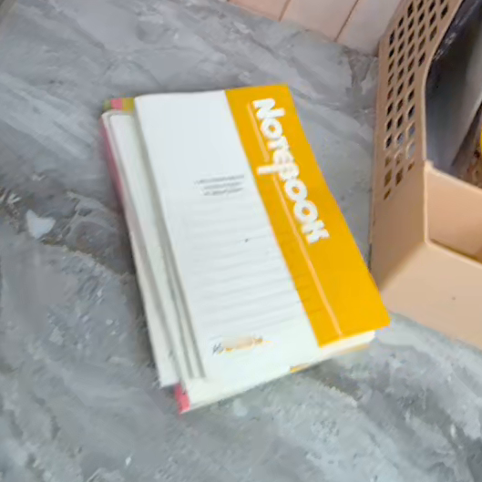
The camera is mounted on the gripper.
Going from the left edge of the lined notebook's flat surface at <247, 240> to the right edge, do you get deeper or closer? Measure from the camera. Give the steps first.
Normal (right, down, forward): [0.29, -0.45, -0.84]
Result: Deeper
